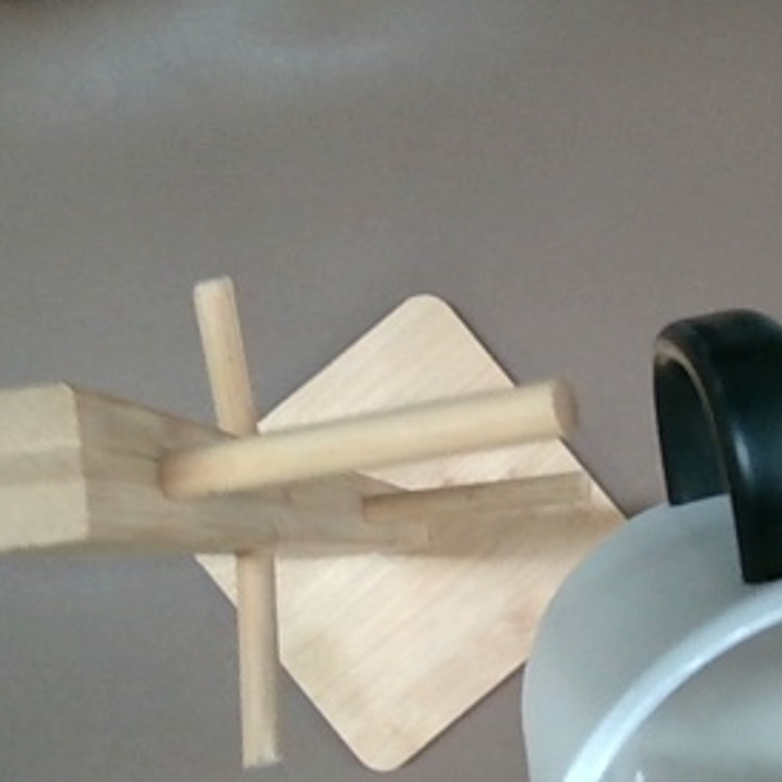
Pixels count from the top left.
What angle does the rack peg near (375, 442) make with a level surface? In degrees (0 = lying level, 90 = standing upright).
23°

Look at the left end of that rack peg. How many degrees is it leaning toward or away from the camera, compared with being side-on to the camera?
36° away

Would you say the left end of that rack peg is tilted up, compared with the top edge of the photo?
no

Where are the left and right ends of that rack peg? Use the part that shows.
(158, 480) and (577, 407)

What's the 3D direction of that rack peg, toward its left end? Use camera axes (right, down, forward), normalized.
x=-0.82, y=0.17, z=0.55

